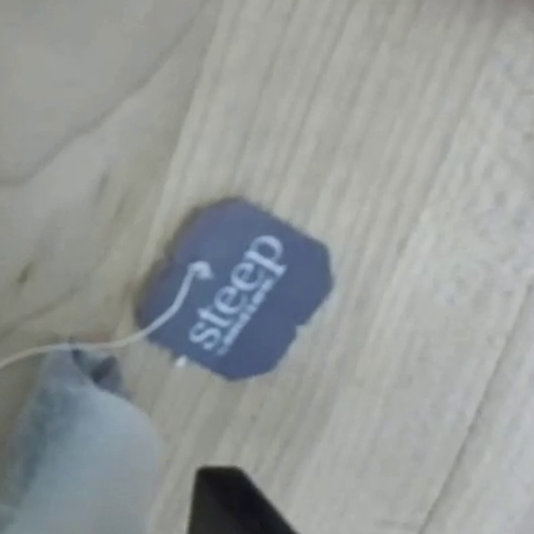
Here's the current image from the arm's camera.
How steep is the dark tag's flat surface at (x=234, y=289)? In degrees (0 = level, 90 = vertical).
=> 1 degree
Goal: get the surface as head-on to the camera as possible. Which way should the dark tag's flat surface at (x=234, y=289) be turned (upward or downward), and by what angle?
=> Turn it 19 degrees upward
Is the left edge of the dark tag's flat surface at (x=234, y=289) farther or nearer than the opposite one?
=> Nearer
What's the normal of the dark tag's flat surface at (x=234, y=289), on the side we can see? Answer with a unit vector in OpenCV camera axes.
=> [0.29, 0.29, -0.91]
